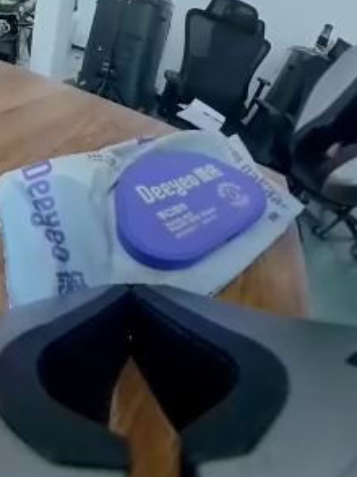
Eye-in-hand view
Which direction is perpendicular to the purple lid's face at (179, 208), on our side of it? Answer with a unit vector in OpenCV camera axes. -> (0.35, -0.48, -0.80)
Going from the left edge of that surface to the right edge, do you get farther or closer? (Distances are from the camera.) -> farther
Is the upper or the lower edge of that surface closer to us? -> the lower edge
